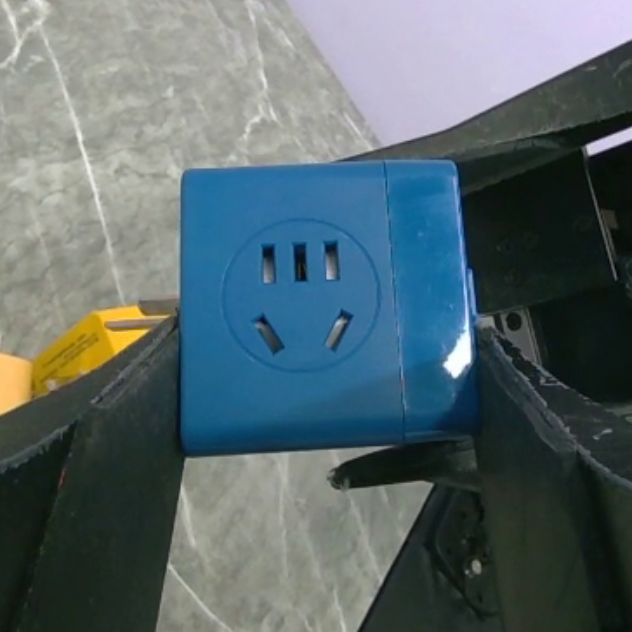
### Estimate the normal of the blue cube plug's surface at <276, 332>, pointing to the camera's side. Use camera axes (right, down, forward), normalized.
(-0.03, -0.19, -0.98)

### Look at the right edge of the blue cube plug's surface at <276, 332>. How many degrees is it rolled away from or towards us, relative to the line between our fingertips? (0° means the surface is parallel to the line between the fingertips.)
away from us by 3°

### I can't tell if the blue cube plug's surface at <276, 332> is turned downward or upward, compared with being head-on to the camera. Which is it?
upward

